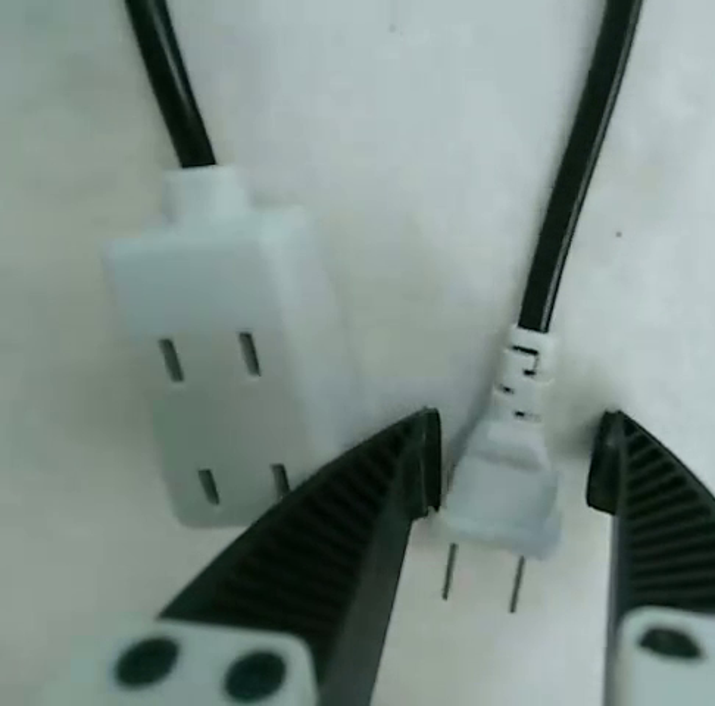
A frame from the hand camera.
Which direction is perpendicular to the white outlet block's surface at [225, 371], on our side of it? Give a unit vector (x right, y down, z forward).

x=-0.23, y=0.35, z=-0.91

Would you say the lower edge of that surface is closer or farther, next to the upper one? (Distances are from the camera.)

Farther

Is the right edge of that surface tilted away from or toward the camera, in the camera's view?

Toward

